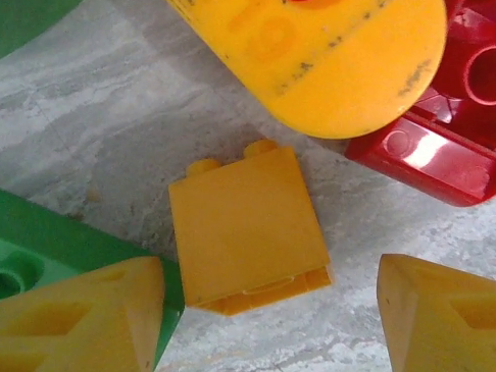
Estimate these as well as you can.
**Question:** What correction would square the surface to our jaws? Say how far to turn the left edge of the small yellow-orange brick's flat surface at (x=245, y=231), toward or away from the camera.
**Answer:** turn it toward the camera by 12 degrees

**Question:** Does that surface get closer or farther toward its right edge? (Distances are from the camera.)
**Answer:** closer

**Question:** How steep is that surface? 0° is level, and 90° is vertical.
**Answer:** 40 degrees

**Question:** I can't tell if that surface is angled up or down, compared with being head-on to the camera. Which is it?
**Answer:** up

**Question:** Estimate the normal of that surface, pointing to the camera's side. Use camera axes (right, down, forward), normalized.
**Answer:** (-0.25, -0.30, -0.92)

